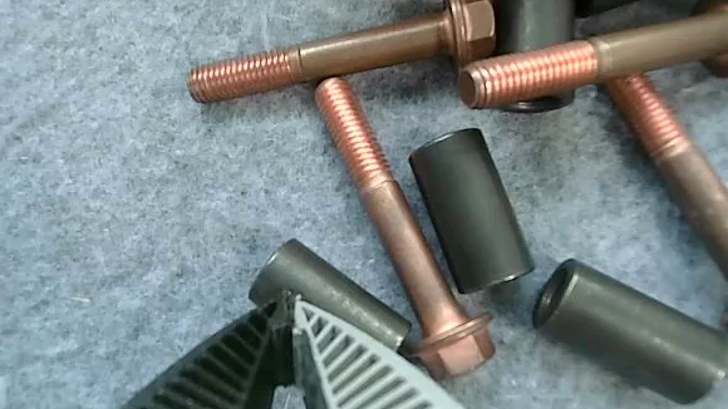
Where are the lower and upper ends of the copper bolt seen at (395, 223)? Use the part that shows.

(468, 371) and (324, 80)

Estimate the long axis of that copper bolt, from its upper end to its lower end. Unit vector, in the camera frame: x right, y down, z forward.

[0.42, 0.87, -0.25]

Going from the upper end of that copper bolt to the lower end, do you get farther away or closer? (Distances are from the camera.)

Closer.

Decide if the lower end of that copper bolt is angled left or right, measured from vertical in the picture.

Right.

